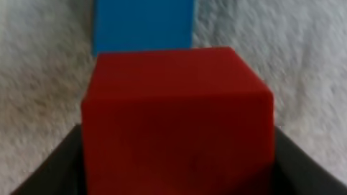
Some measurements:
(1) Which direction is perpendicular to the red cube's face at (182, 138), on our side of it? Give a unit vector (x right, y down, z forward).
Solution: x=0.06, y=0.24, z=-0.97
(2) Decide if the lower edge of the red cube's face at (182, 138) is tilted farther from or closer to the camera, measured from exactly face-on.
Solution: farther from the camera
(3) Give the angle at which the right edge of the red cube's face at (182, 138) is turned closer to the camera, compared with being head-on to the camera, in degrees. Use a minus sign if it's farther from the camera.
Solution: -4
